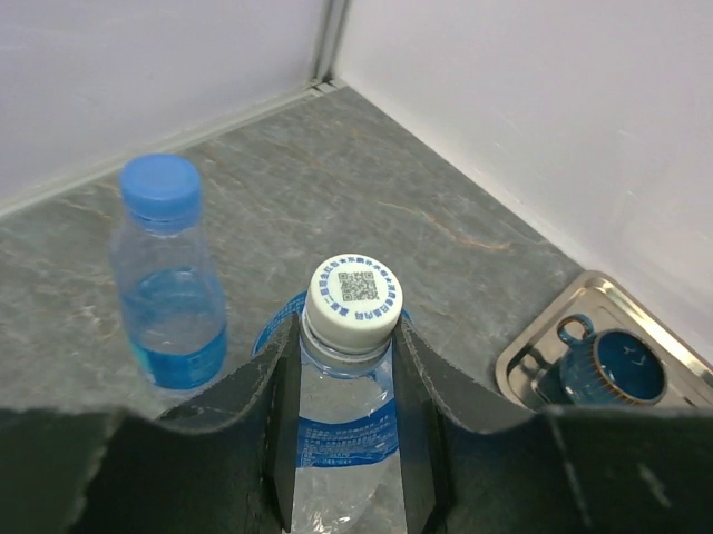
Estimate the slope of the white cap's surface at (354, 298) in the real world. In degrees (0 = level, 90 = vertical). 5 degrees.
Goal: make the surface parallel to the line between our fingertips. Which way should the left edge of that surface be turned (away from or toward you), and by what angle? Turn it 13 degrees away from me.
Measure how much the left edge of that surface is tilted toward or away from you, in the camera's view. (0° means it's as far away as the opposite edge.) 16 degrees toward me.
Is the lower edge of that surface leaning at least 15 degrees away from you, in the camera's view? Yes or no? No.
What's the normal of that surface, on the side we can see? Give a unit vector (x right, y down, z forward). [0.23, -0.65, -0.73]
